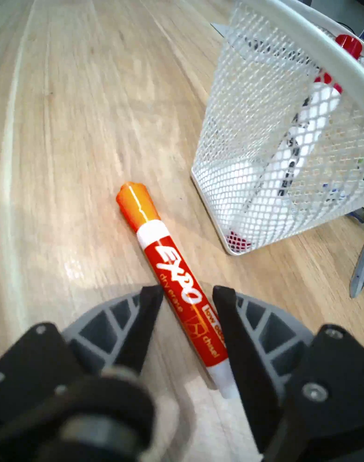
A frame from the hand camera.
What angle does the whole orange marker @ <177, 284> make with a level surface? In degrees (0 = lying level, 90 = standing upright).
0 degrees.
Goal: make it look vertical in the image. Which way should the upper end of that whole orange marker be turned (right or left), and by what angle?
Turn it right by 28 degrees.
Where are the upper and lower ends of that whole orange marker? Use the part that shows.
<125, 183> and <238, 394>
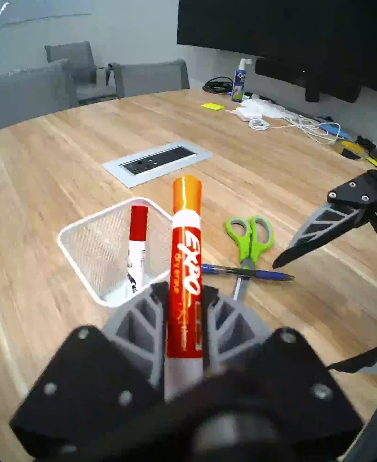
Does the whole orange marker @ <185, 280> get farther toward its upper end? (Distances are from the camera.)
Yes.
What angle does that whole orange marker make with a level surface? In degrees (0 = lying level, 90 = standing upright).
21 degrees.
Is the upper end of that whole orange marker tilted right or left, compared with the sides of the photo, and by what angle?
Right by 1 degree.
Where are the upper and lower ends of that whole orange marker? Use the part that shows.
<186, 175> and <184, 398>
